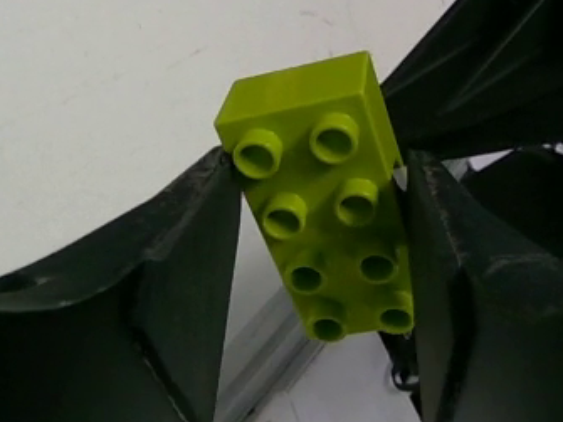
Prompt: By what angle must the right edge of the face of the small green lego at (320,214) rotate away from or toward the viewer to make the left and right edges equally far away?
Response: turn it away from the viewer by 5 degrees

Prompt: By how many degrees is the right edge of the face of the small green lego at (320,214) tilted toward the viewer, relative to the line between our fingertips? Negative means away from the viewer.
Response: 2

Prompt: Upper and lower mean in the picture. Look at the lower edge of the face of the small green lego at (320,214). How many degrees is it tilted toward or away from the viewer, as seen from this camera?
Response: away by 36 degrees

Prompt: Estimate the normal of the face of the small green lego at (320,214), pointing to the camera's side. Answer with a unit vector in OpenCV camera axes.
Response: (-0.12, 0.59, -0.80)

